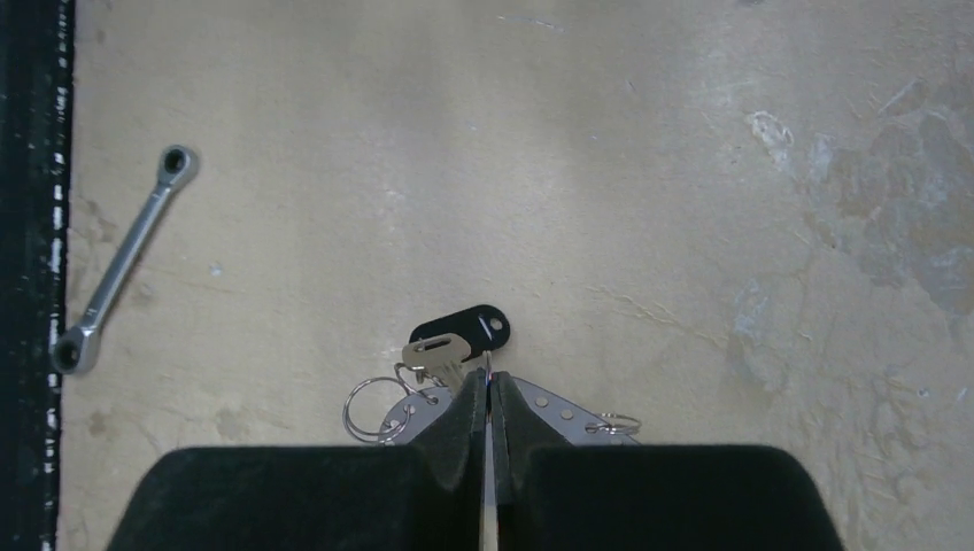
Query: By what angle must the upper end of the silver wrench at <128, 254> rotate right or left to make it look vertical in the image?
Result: turn it 29° left
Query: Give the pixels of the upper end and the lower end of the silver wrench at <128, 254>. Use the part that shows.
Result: <188, 148> and <61, 373>
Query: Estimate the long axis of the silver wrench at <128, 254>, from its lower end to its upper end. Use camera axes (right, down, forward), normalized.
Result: [0.50, -0.87, 0.00]
